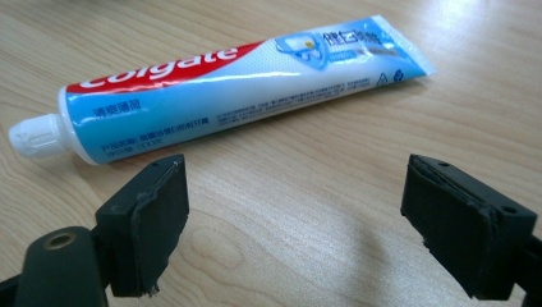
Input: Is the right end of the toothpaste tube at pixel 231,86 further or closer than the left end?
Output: further
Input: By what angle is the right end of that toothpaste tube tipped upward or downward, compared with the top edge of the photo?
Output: 15 deg upward
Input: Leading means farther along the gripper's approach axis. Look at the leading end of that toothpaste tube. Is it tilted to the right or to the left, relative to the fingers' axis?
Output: to the right
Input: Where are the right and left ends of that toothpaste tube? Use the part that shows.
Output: 429,34 and 12,144
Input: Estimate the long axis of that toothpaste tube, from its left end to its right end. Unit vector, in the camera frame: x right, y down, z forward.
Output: (0.90, -0.32, 0.31)
